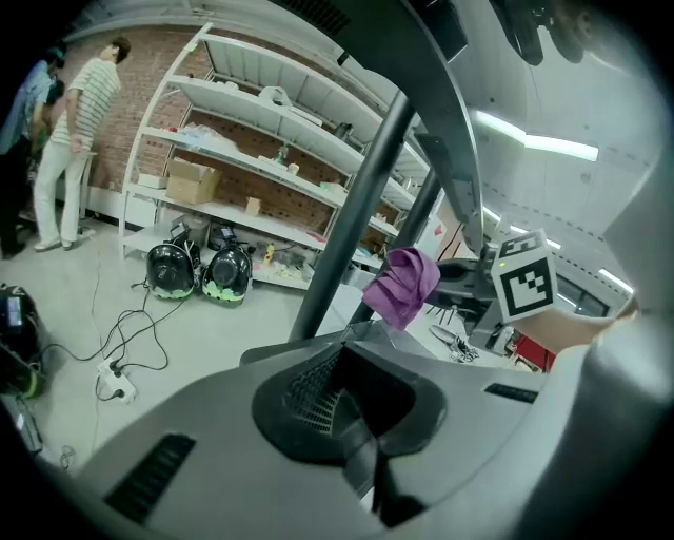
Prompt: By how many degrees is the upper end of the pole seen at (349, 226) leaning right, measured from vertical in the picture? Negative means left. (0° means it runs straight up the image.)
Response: 24

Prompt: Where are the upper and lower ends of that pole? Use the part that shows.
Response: (409, 95) and (298, 345)

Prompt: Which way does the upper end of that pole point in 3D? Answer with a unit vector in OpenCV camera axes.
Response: x=0.39, y=-0.88, z=-0.28

